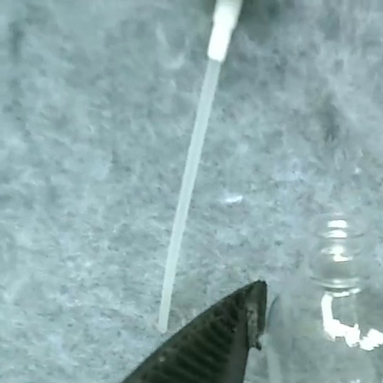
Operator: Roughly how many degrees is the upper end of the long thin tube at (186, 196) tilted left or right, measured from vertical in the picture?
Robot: Right by 12 degrees.
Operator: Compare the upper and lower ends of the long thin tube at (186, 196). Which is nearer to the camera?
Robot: Upper.
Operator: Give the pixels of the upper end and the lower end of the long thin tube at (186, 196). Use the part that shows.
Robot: (213, 60) and (157, 331)
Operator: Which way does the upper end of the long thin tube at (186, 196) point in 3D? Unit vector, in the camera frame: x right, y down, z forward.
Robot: x=0.19, y=-0.91, z=-0.38
